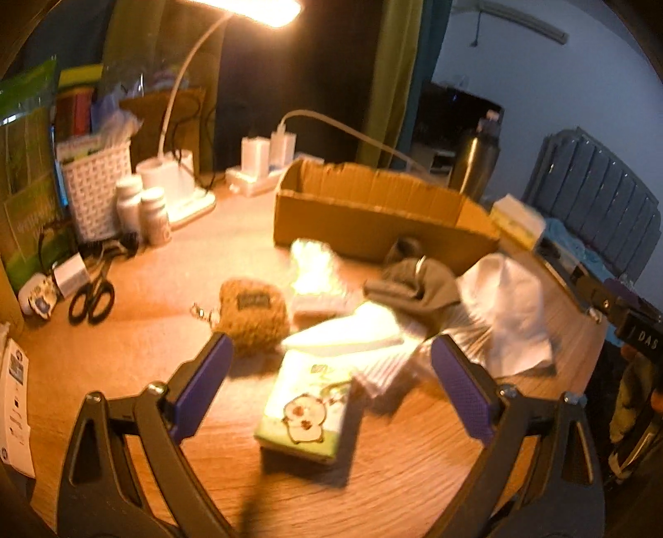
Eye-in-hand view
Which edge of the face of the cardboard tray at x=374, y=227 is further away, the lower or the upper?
Lower.

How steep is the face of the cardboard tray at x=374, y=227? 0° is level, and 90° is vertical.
80 degrees.

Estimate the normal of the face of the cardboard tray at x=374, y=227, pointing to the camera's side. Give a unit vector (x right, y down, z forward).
(-0.07, 0.75, -0.65)

